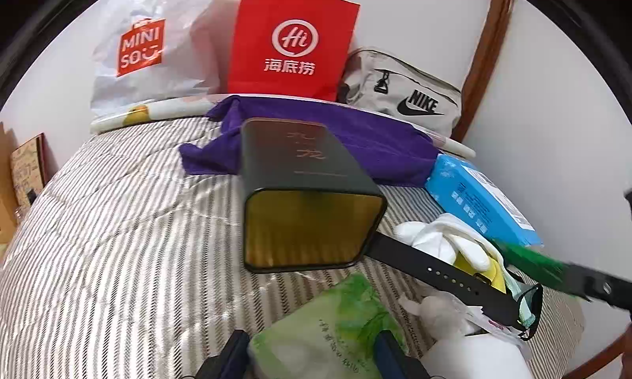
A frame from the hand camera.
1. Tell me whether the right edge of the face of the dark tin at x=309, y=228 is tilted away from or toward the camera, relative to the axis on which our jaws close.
away from the camera
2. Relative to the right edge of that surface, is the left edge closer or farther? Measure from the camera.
closer
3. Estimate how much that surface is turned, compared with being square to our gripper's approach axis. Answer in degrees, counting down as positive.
39
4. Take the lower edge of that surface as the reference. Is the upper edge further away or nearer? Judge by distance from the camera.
nearer
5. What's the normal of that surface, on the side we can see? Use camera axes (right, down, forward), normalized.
[0.25, 0.55, -0.79]
